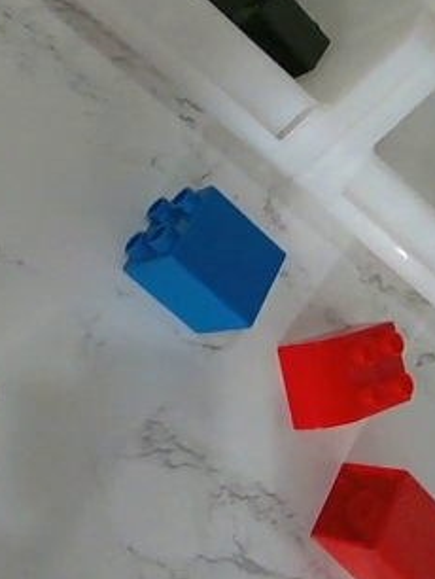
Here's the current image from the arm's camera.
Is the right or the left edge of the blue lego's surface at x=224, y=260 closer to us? left
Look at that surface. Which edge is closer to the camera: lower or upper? lower
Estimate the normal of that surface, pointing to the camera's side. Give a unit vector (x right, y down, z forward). x=0.57, y=-0.12, z=-0.81
